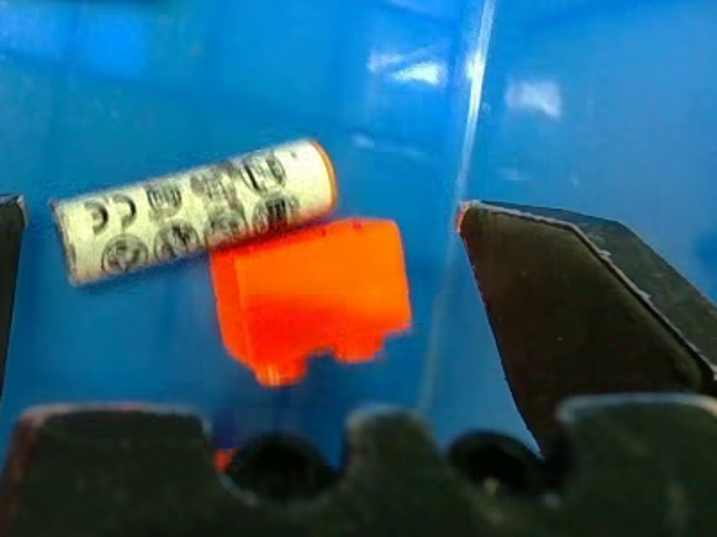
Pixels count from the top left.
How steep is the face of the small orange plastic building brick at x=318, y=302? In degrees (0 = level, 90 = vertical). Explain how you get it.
Normal (right, down, forward): (0.45, 0.07, -0.89)
Up: (0.50, 0.08, -0.86)
Result: 3°
